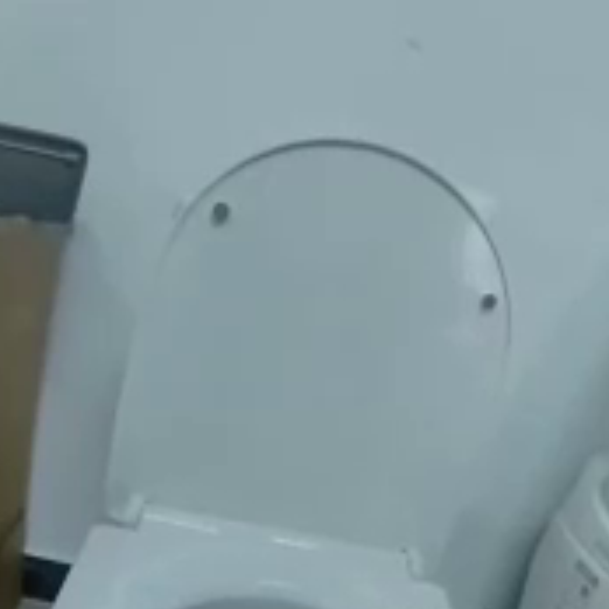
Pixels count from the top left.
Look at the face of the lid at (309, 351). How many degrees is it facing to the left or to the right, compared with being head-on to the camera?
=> 6° to the right
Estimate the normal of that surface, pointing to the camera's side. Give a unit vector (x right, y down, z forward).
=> (0.09, 0.06, -0.99)
